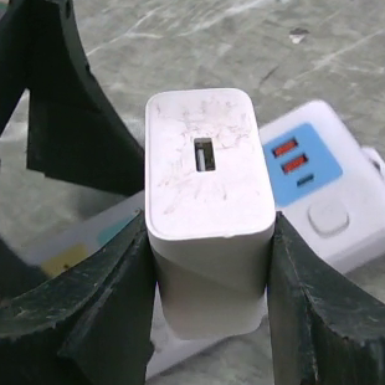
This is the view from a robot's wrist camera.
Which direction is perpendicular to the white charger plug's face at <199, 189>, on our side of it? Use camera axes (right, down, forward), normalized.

x=-0.04, y=-0.63, z=-0.78

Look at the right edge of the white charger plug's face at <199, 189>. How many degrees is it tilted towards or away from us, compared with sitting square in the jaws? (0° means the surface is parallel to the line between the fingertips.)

1° away

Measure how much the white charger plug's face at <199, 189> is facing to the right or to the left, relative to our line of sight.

2° left

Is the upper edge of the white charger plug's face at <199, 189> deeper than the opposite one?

Yes

